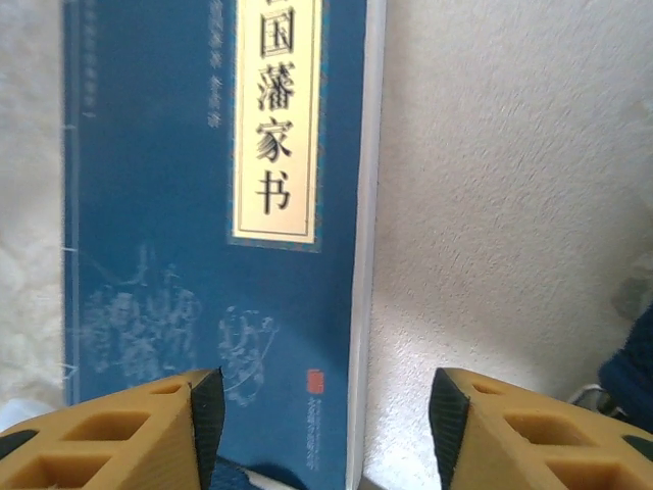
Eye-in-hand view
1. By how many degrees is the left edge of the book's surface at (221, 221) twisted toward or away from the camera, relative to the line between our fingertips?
23 deg away
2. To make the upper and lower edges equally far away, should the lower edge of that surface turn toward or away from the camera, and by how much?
turn it 2 deg toward the camera
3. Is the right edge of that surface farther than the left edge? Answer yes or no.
no
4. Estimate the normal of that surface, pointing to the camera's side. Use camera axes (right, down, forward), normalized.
x=-0.40, y=0.07, z=-0.91
